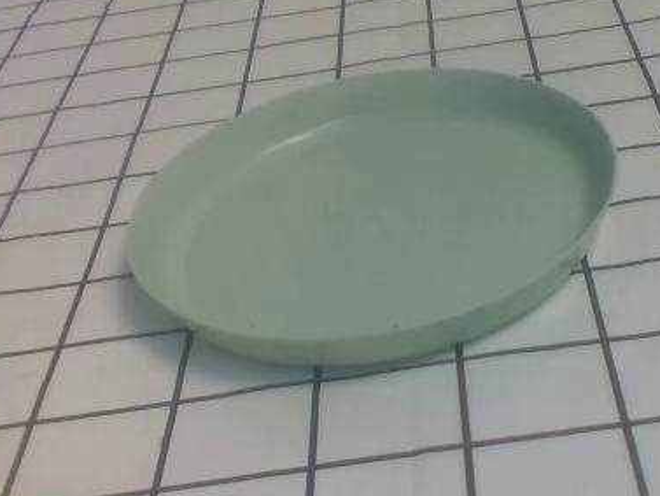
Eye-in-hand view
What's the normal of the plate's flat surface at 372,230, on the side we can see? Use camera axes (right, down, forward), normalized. (-0.20, -0.79, -0.58)
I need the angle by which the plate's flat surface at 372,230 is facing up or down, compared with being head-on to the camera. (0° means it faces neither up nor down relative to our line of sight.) 55° up
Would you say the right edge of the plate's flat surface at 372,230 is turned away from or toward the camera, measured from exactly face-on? toward
